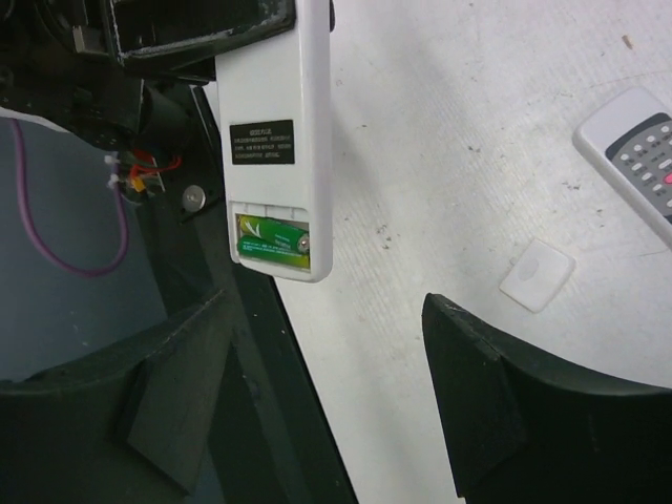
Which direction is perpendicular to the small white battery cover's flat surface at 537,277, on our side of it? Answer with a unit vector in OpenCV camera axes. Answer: (-0.41, -0.12, -0.91)
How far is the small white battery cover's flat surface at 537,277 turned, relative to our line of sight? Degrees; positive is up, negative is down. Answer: 4
